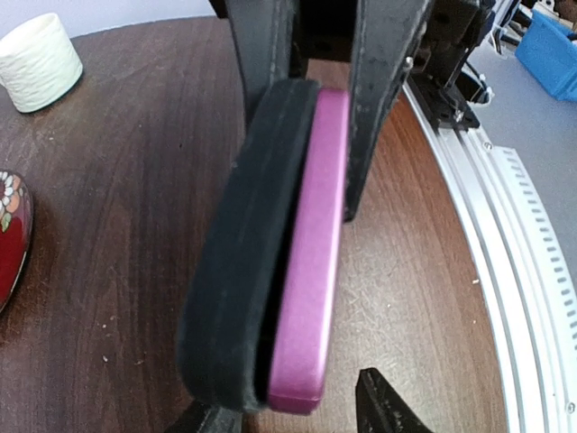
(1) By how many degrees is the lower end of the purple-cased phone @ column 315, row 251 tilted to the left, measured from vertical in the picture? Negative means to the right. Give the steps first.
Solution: Ends: lower column 293, row 413; upper column 333, row 89
Result: 7
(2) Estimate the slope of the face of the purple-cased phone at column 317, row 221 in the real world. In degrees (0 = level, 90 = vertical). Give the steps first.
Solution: Normal (right, down, forward): [0.02, -0.47, -0.88]
Up: [0.08, -0.49, -0.87]
Result: 4 deg
